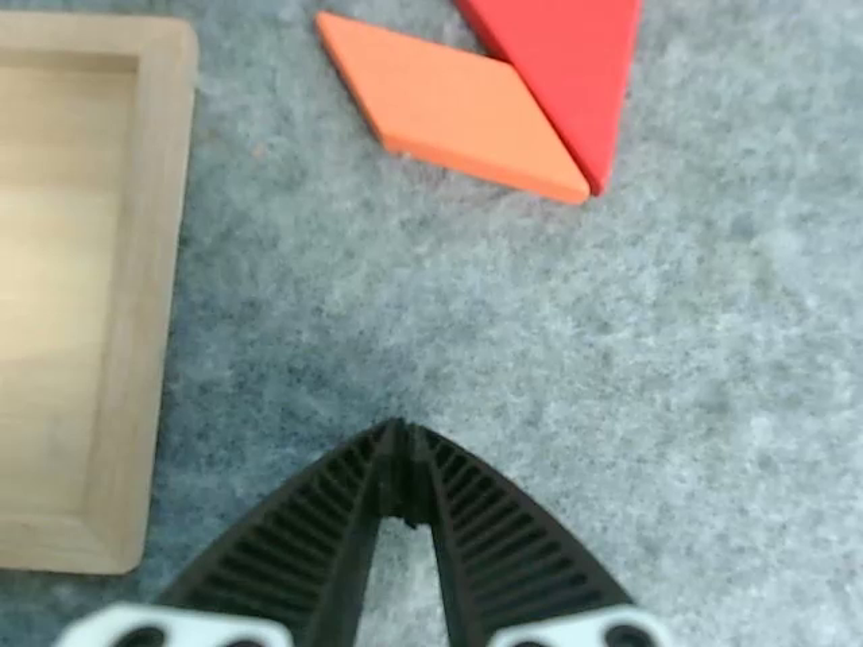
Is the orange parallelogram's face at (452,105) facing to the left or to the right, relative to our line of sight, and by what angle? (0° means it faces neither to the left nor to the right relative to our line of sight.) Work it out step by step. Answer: Normal (right, down, forward): [0.00, -0.16, -0.99]
Result: 2° right
